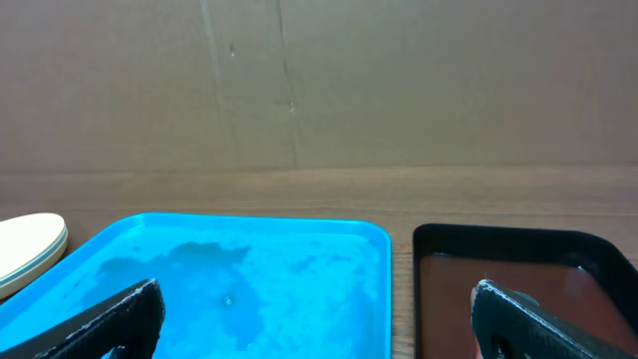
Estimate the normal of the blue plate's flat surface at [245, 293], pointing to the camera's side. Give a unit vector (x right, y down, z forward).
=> x=-0.09, y=-0.90, z=-0.43
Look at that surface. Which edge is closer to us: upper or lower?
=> Lower
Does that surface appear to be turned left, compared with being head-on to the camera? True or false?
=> True
